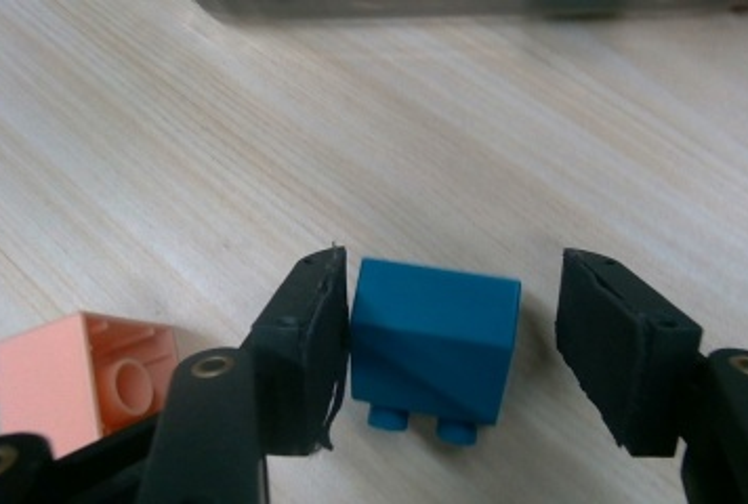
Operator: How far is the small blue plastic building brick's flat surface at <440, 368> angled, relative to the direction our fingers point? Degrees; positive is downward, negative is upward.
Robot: 0
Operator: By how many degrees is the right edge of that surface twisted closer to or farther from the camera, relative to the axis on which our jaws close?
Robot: Closer by 8 deg.
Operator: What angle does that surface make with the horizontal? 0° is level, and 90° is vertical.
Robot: 33 deg.
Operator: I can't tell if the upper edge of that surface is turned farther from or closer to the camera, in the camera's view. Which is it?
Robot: Closer.
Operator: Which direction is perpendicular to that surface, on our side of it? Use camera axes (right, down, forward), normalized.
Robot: x=-0.21, y=0.31, z=-0.93
